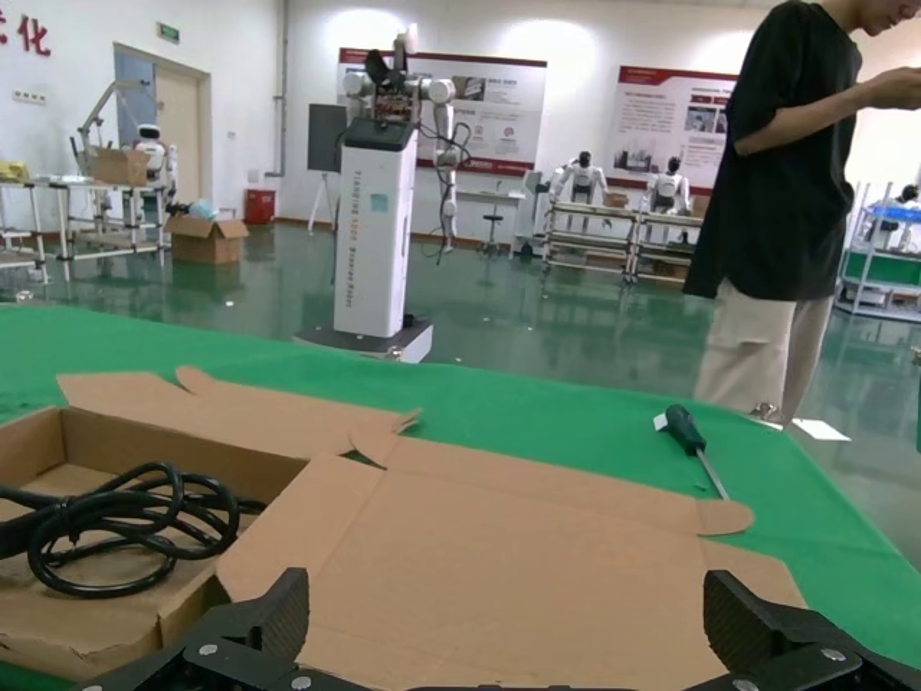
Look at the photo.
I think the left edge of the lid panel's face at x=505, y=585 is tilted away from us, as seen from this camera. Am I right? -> No
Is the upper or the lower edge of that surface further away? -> Upper
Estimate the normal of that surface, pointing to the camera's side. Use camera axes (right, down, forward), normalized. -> [0.14, -0.93, -0.33]
